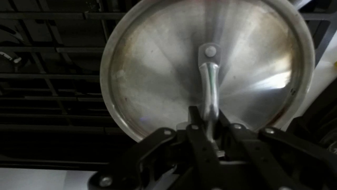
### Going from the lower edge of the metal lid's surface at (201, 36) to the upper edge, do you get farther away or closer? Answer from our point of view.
closer

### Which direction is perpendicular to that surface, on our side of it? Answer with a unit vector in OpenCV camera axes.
(-0.06, 0.50, -0.87)

